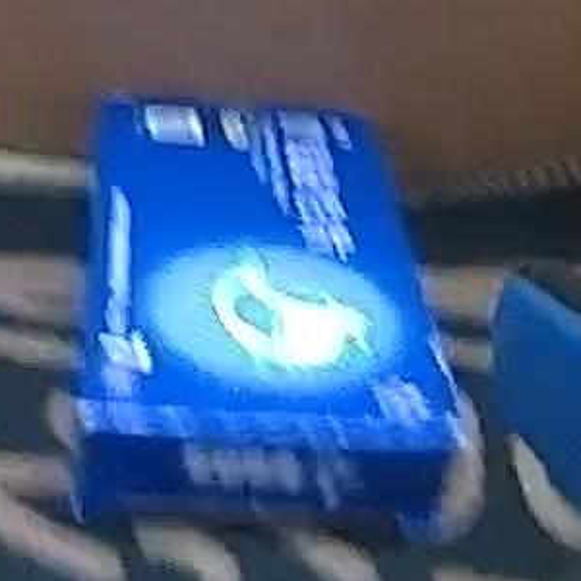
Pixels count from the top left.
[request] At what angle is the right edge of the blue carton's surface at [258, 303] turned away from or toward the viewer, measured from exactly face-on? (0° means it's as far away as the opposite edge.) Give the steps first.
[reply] Normal (right, down, forward): x=0.12, y=-0.75, z=-0.65
Result: 9 deg away from the viewer.
